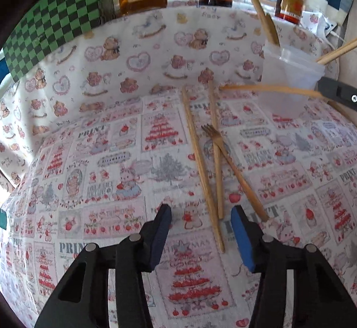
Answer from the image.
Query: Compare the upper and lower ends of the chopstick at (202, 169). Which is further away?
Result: the upper end
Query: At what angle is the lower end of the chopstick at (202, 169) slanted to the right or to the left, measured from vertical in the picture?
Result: to the right by 14 degrees
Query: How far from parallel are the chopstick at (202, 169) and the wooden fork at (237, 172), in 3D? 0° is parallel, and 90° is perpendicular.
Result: 14 degrees
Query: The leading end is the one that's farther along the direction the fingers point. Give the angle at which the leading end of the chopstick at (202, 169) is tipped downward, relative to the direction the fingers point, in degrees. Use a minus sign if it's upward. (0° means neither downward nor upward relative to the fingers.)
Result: -41
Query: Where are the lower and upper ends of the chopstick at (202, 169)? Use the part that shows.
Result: (222, 252) and (181, 86)
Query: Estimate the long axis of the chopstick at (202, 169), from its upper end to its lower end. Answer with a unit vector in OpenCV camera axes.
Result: x=0.12, y=0.81, z=-0.58
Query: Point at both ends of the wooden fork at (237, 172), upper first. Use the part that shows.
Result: (205, 123) and (265, 221)
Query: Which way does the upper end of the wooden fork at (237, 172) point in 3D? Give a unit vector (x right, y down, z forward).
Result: x=-0.35, y=-0.79, z=0.51
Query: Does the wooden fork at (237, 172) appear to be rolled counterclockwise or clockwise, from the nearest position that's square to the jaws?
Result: counterclockwise
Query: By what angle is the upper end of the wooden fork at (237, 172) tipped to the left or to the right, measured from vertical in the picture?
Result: to the left by 31 degrees
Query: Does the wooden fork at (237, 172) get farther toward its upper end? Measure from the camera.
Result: yes
